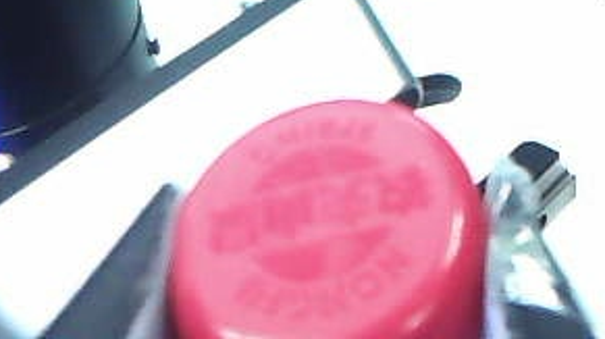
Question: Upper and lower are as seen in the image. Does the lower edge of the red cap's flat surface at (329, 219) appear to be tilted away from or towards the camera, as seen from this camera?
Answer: Towards the camera

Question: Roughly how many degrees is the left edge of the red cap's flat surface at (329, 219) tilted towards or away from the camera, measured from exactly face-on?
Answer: Away from the camera by 5°

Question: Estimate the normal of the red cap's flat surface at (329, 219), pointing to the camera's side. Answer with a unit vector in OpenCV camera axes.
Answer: [-0.08, -0.65, -0.76]

